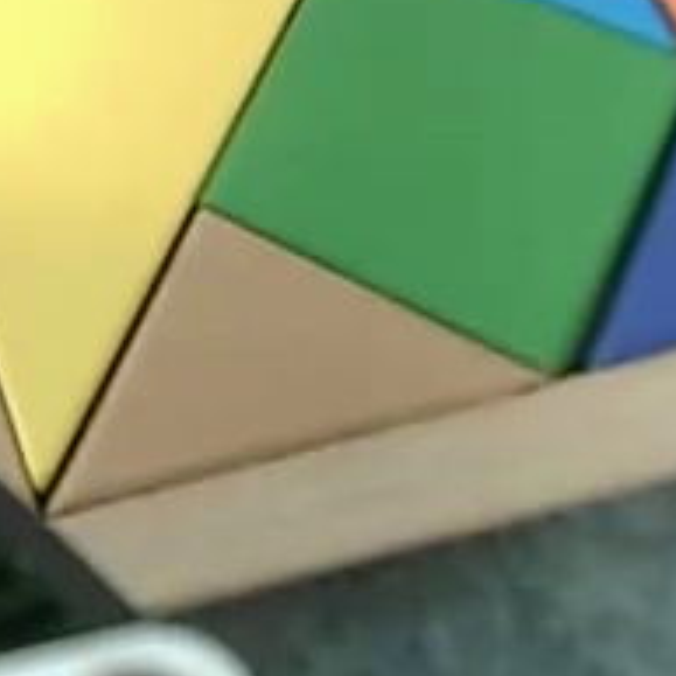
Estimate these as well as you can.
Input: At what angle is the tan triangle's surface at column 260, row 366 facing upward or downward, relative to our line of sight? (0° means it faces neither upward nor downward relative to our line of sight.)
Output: up by 11 degrees
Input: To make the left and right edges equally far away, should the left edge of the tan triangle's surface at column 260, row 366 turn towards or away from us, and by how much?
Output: turn it away from us by 6 degrees
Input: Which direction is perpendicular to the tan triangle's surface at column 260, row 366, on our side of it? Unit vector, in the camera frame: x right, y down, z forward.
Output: [0.14, -0.21, -0.97]
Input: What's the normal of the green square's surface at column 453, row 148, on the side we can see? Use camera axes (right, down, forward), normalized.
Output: [0.15, -0.23, -0.96]
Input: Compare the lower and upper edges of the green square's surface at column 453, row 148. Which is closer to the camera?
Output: lower
